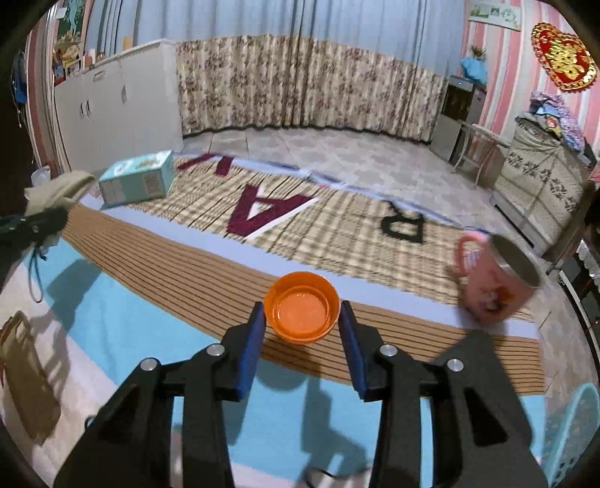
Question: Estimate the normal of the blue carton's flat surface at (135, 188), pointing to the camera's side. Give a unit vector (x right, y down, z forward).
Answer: x=0.25, y=0.58, z=-0.77

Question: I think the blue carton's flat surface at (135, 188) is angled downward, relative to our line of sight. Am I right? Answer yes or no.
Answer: Yes

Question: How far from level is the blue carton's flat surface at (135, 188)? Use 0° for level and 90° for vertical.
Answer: 82°

